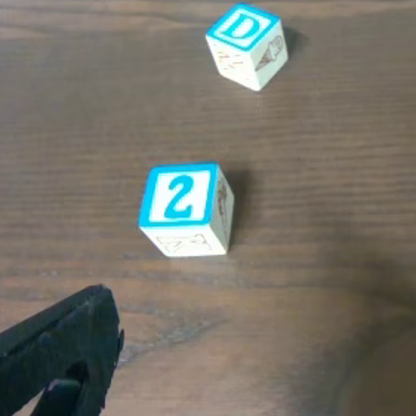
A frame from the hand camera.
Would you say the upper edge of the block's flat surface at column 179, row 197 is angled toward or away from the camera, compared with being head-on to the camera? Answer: Away
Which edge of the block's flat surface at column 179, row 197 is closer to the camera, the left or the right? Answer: Right
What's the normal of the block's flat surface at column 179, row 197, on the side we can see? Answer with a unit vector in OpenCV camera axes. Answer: (-0.29, -0.41, -0.86)
